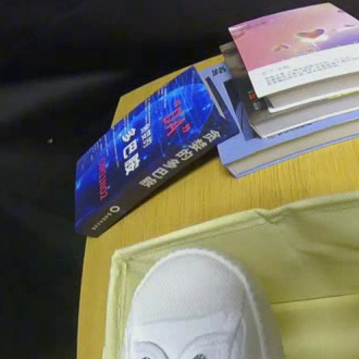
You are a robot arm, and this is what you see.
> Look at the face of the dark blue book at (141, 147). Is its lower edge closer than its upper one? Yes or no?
Yes
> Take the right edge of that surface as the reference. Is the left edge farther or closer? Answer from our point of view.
Farther
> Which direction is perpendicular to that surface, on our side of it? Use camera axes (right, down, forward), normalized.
(-0.68, -0.42, -0.60)
